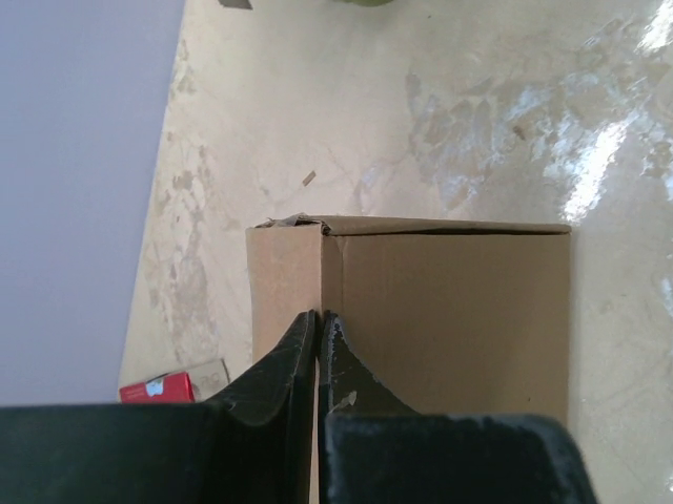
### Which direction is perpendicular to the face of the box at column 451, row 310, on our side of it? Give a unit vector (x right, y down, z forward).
x=0.59, y=0.08, z=-0.81

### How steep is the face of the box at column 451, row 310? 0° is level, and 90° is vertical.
74°.

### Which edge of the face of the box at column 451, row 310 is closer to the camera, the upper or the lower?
Upper.

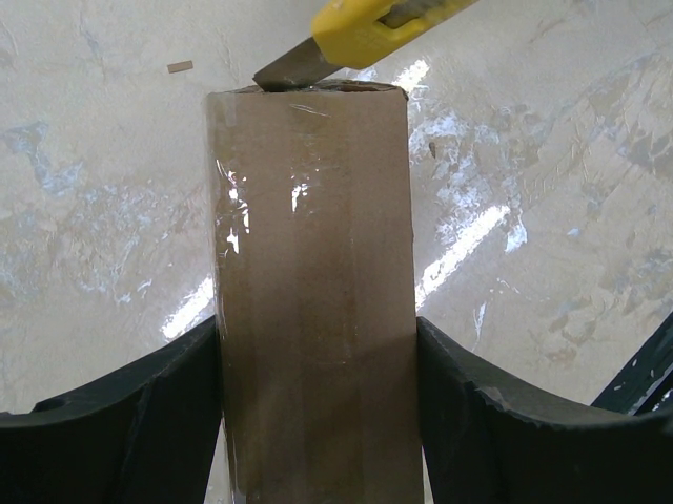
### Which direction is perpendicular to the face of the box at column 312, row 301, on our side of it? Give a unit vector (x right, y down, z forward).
x=0.09, y=0.02, z=-1.00

